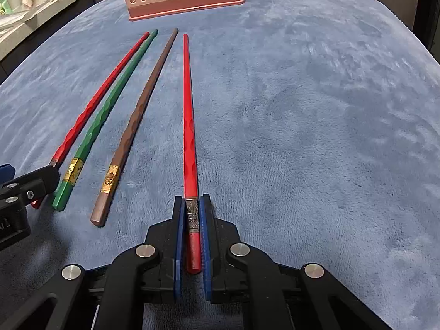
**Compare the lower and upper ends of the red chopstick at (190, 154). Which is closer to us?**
the lower end

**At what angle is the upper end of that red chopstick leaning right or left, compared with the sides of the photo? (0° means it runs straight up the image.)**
left by 2°

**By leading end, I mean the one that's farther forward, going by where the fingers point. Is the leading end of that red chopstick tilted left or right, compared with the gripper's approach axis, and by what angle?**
left by 3°

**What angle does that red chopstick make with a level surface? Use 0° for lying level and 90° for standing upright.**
2°

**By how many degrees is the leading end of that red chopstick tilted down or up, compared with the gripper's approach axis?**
up by 34°

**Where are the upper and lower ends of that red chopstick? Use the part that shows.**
(185, 34) and (195, 273)

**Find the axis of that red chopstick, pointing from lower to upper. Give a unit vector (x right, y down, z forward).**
(-0.11, -0.80, 0.59)

